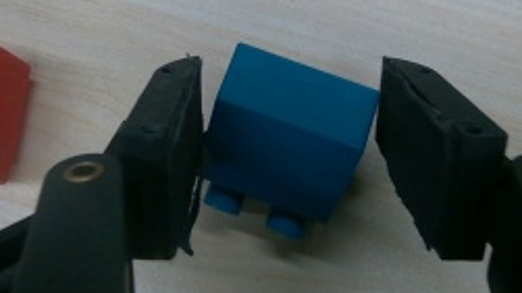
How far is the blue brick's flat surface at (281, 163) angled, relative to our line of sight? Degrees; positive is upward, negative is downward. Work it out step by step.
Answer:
Normal (right, down, forward): (-0.17, 0.48, -0.86)
Result: -31
